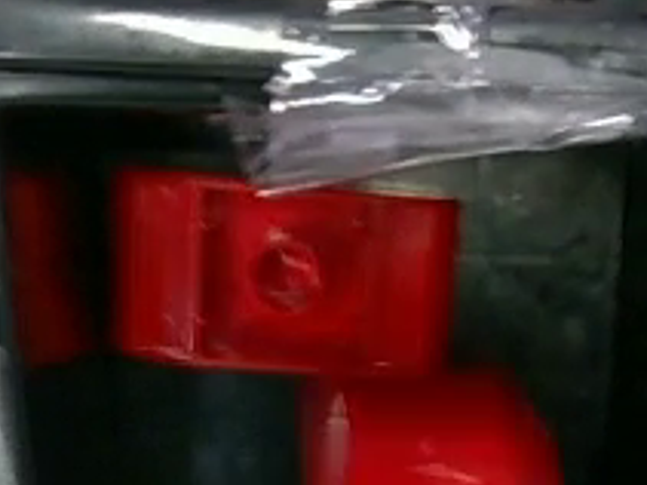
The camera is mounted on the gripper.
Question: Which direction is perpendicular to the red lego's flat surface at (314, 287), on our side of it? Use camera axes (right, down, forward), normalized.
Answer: (0.15, 0.17, -0.97)

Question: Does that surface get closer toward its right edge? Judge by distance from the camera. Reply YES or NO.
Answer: NO

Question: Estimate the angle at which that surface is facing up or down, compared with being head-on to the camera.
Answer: Down by 12°

